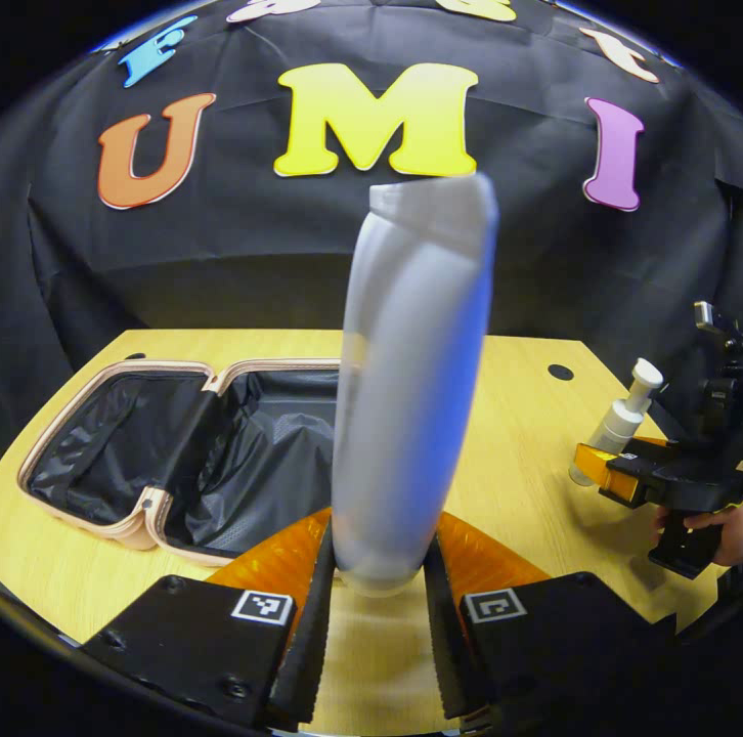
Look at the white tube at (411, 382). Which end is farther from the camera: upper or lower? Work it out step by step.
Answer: Ends: upper (448, 169); lower (364, 594)
Axis, lower to upper (right, down, forward): x=0.13, y=-0.95, z=-0.28
Result: lower
